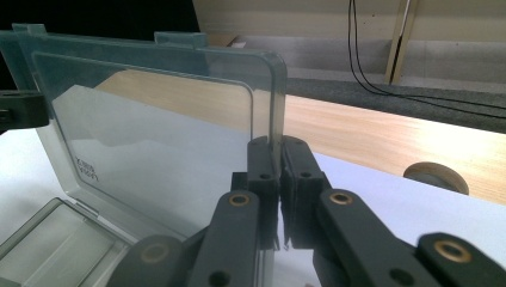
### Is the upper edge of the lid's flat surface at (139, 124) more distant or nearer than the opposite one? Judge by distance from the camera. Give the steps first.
Normal (right, down, forward): (-0.45, 0.41, -0.80)
Result: nearer

